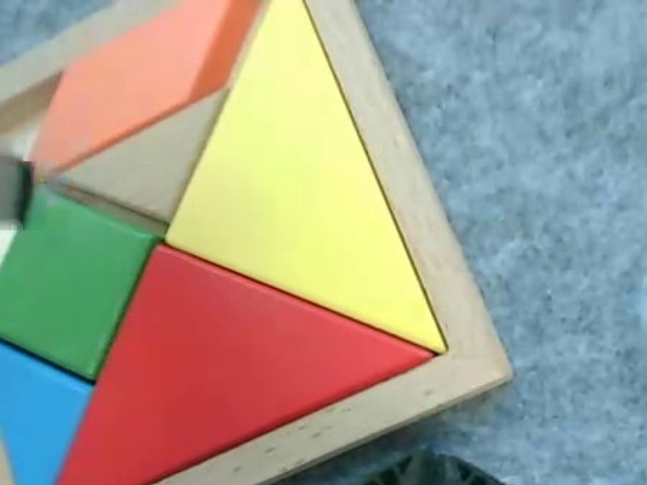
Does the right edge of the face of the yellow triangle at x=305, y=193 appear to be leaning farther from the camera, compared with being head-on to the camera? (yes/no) No.
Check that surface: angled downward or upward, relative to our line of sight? Up.
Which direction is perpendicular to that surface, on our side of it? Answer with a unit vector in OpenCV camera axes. x=-0.36, y=-0.27, z=-0.89
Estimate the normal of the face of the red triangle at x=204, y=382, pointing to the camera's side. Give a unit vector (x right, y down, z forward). x=-0.36, y=-0.25, z=-0.90
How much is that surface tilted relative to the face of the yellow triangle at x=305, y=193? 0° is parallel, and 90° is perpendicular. 1°.
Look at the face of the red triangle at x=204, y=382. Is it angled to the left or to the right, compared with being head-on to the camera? Left.
